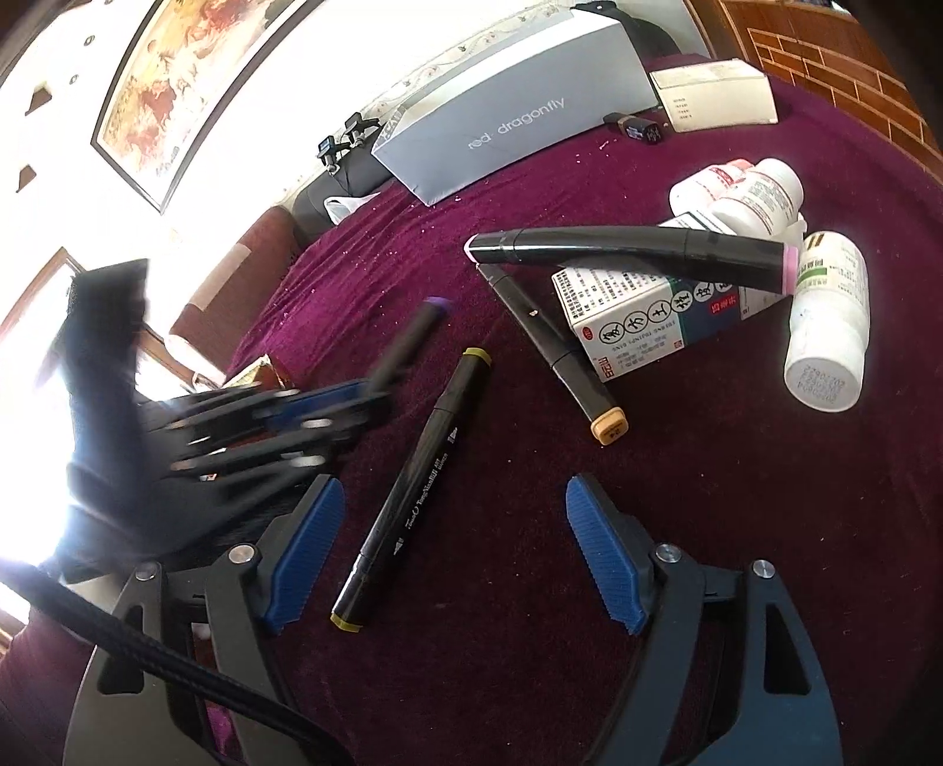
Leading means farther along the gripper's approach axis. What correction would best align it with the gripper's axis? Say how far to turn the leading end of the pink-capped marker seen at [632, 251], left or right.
Turn it 37 degrees right
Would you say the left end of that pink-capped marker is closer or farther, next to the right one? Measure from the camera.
Farther
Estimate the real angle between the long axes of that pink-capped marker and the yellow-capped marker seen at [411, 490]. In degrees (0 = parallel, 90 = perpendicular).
78 degrees
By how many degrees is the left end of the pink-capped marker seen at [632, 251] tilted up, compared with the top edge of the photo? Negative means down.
4
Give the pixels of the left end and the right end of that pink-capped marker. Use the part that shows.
[464, 250] and [795, 274]
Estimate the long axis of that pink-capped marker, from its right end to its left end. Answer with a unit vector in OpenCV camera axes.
(-0.64, -0.25, 0.73)
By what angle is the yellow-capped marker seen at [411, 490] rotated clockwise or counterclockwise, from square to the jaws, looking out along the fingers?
31 degrees clockwise
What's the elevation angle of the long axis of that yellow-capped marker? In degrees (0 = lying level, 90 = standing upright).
1 degree
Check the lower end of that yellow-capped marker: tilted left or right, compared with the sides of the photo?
Left
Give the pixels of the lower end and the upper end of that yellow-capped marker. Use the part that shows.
[339, 629] and [483, 350]
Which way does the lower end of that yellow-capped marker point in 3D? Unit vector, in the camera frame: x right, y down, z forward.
(-0.42, 0.83, -0.36)
